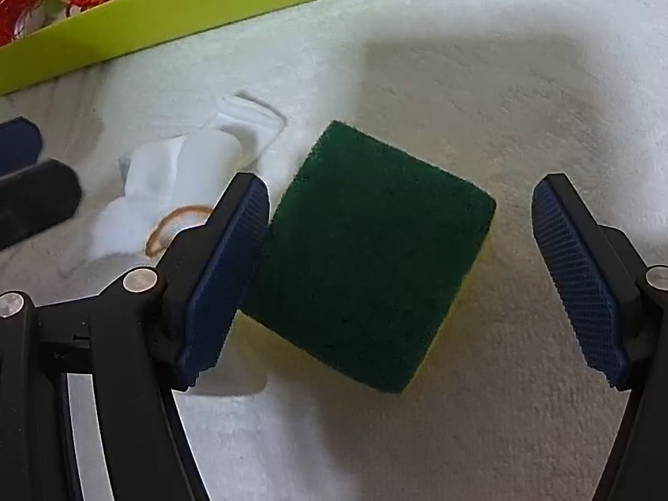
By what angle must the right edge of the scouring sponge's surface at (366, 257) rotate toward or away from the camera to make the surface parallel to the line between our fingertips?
turn it away from the camera by 4°

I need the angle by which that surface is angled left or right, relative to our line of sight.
left by 7°

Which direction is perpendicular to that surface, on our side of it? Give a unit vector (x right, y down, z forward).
(-0.19, -0.05, -0.98)

